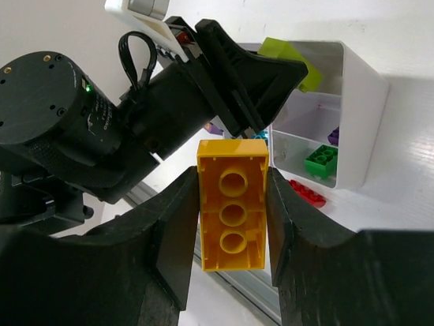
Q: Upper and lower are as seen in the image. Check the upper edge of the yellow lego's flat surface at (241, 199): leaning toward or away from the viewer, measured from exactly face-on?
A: toward the viewer
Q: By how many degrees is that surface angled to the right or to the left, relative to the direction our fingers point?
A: to the right by 5 deg
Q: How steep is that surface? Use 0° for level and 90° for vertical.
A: 53 deg
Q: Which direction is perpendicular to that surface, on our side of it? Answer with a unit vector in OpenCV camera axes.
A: [-0.02, 0.40, -0.92]
